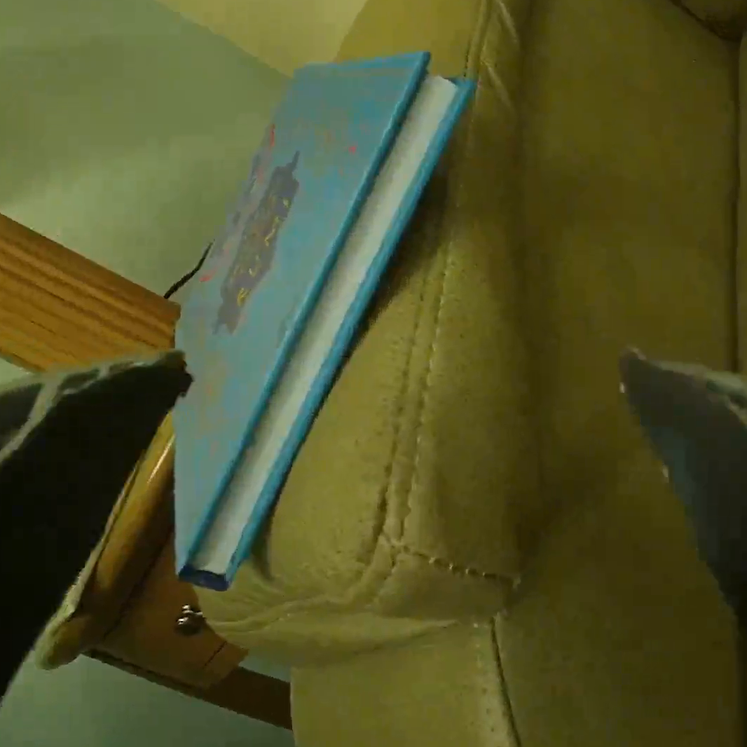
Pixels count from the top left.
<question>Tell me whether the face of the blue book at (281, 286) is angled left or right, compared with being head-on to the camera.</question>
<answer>left</answer>
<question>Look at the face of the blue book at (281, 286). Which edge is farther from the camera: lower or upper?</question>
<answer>the upper edge</answer>
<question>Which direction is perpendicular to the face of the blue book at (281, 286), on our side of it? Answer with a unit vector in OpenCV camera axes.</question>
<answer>x=-0.86, y=-0.30, z=-0.42</answer>
